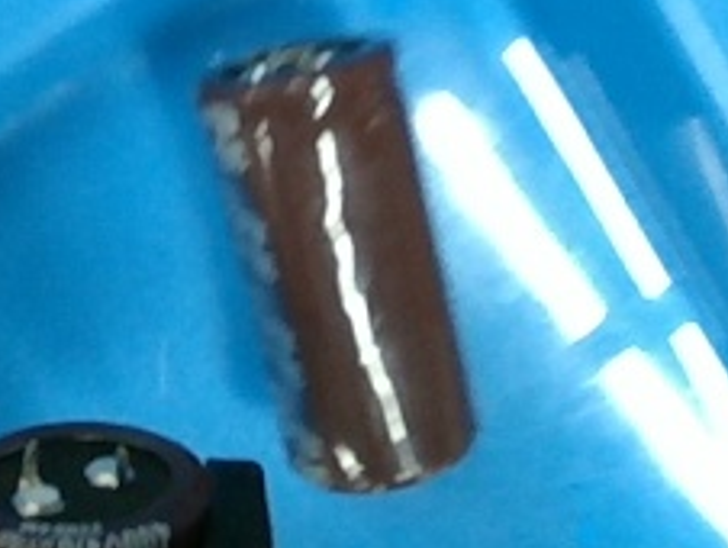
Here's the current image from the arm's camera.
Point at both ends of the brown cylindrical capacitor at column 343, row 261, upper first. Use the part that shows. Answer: column 304, row 42 and column 383, row 489
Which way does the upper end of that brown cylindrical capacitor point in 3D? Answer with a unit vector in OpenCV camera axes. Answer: [-0.15, -0.93, -0.33]
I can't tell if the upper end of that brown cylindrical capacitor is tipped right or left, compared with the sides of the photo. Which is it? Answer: left
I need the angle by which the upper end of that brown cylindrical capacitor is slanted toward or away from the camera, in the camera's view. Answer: 19 degrees toward the camera
